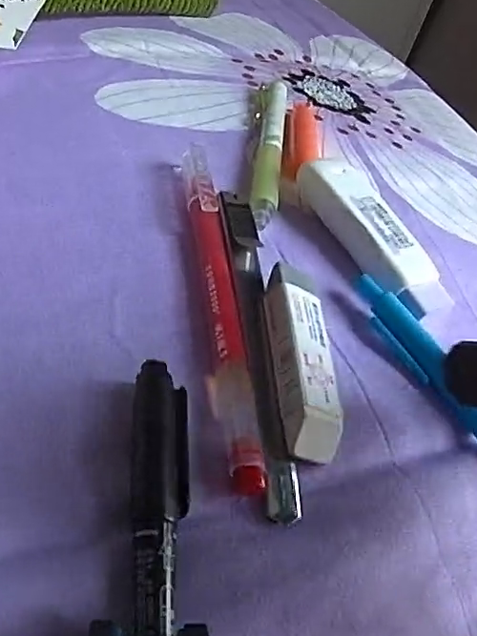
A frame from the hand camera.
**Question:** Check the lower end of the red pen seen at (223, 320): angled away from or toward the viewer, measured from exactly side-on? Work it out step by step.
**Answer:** Ends: lower (248, 496); upper (192, 146)
Axis, upper to lower (right, down, forward): (0.13, 0.77, -0.62)
Result: toward

